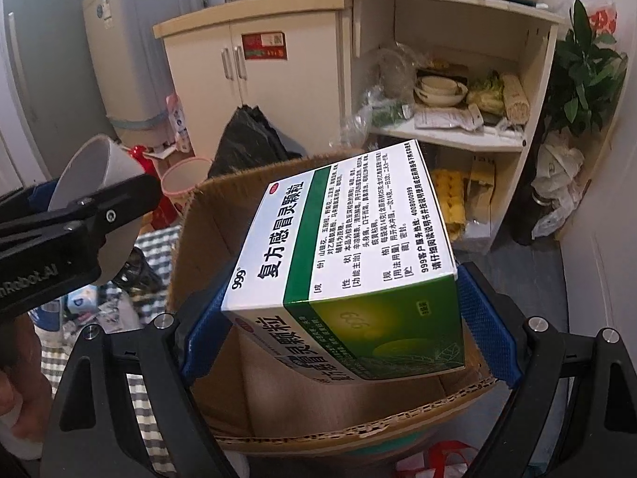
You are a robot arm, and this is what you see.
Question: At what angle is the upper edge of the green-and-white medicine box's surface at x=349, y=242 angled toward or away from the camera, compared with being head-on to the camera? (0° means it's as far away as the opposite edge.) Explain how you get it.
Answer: Normal (right, down, forward): (-0.41, -0.64, -0.65)
Result: away from the camera by 42 degrees

